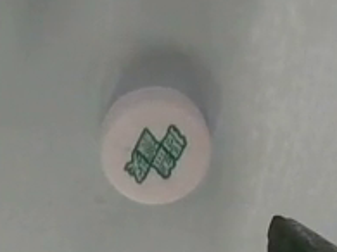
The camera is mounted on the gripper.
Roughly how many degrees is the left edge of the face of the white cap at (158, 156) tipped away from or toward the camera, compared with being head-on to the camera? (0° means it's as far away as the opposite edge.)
Toward by 3 deg.
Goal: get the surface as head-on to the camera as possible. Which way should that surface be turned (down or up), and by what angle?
Turn it up by 18 deg.
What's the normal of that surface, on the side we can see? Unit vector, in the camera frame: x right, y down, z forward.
(0.07, 0.26, -0.96)
